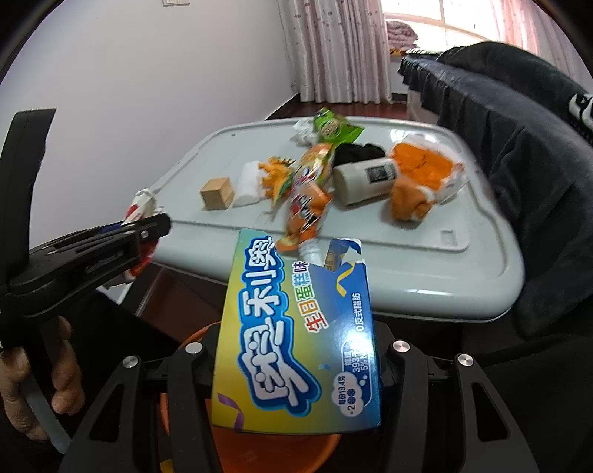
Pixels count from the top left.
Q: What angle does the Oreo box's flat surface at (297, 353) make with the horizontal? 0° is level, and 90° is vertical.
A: 8°
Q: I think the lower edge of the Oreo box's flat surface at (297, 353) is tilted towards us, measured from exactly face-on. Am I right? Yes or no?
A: yes
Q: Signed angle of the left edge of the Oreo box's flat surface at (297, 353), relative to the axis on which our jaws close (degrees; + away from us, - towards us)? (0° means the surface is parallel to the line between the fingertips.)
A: 2
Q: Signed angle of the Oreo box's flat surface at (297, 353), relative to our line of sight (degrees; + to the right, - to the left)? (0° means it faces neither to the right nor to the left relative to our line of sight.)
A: -2
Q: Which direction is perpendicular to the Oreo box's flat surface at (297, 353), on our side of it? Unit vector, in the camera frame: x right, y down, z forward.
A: x=-0.03, y=-0.68, z=-0.73
